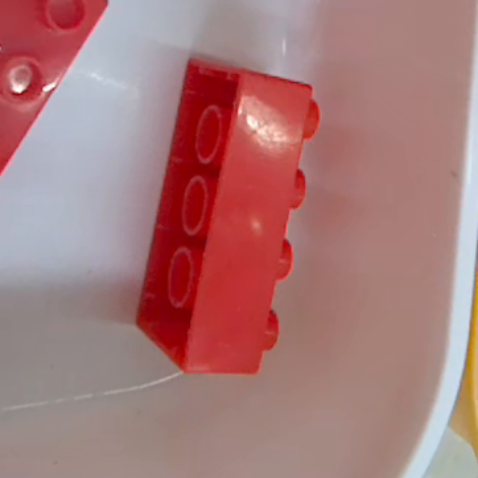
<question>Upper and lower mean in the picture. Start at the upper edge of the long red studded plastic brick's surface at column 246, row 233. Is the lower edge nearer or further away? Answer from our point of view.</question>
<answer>Further away.</answer>
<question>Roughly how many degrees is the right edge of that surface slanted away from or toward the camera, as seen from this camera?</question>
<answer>Away by 24 degrees.</answer>
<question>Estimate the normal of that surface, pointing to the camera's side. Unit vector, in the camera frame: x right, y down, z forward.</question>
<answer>x=0.39, y=0.22, z=-0.89</answer>
